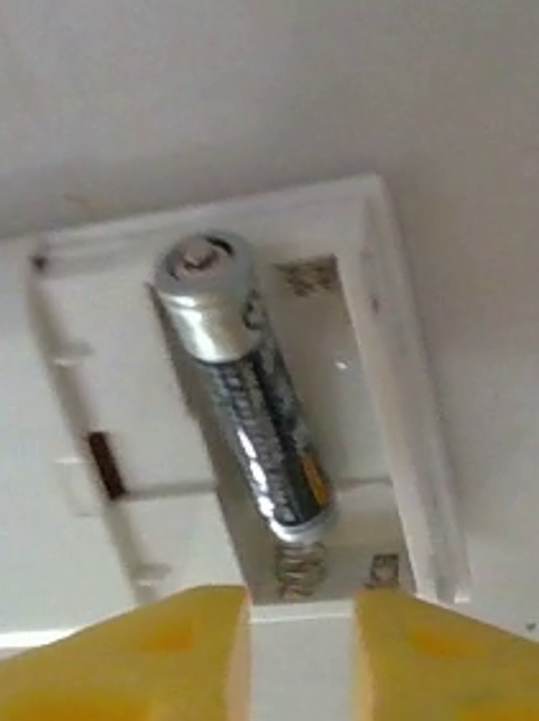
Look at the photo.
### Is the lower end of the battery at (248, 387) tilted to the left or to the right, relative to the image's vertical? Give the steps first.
Ends: lower (313, 542); upper (186, 236)
Result: To the right

